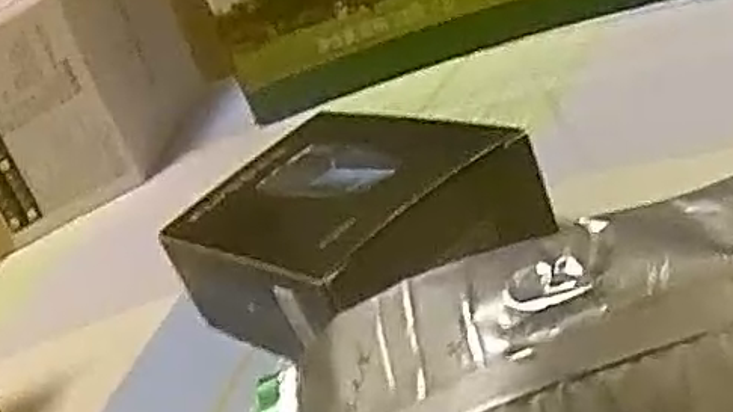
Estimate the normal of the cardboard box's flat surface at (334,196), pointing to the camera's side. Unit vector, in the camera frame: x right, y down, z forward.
[-0.43, -0.81, -0.39]

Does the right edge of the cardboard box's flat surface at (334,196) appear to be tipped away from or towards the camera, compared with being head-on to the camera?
Towards.

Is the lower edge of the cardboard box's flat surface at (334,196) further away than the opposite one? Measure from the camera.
No.

